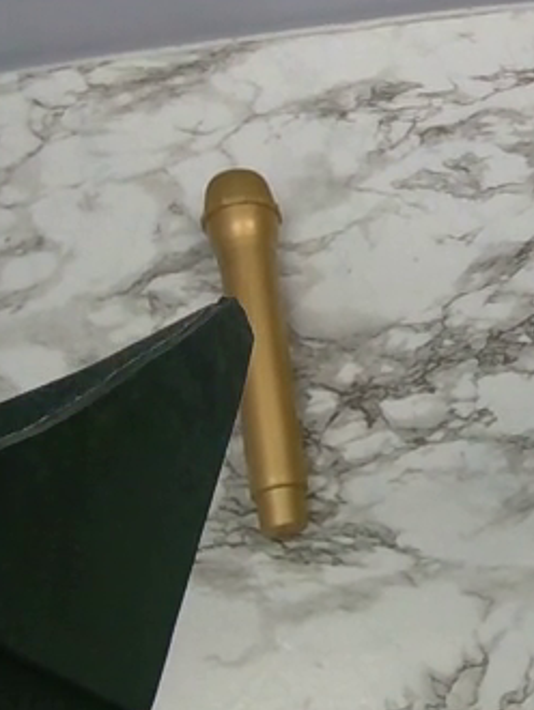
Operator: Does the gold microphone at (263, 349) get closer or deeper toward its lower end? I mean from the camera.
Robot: Closer.
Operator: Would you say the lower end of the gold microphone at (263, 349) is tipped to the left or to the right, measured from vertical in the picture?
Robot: Right.
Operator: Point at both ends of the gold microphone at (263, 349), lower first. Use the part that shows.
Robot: (290, 537) and (237, 168)
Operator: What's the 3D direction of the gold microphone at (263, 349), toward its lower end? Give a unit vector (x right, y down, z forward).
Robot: (0.14, 0.90, -0.40)
